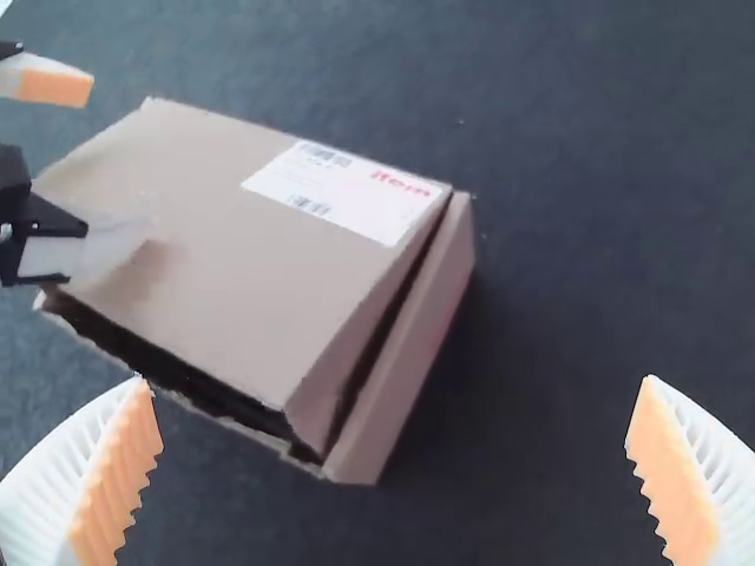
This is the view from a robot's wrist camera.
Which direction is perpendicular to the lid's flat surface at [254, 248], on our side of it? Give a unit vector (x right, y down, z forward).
(-0.04, -0.62, -0.78)

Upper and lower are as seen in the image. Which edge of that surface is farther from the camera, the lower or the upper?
Upper.

